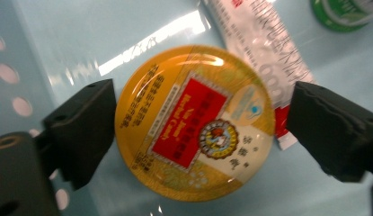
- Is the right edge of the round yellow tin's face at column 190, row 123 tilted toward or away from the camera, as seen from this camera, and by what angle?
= 3° away
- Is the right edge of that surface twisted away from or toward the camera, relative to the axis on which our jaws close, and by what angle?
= 3° away
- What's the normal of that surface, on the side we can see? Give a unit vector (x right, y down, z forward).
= (0.03, 0.06, -1.00)
